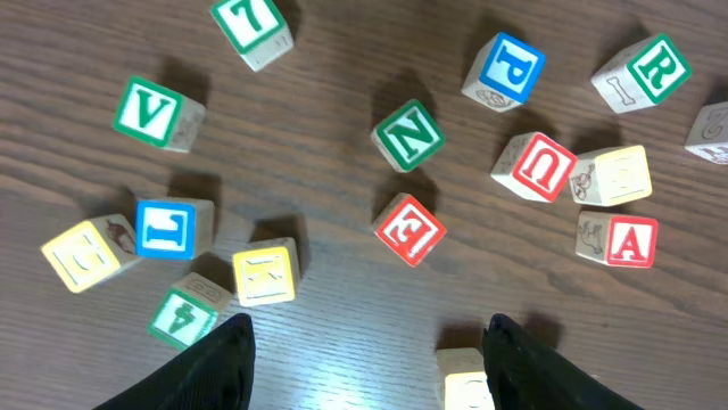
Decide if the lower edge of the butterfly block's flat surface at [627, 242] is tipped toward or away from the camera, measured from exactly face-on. away
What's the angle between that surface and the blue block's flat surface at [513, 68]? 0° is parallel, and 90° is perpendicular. 1 deg
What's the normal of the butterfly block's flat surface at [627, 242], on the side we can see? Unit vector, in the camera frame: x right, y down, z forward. (0.04, 0.10, -0.99)
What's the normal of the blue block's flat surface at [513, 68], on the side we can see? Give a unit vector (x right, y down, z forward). (0.04, 0.08, -1.00)
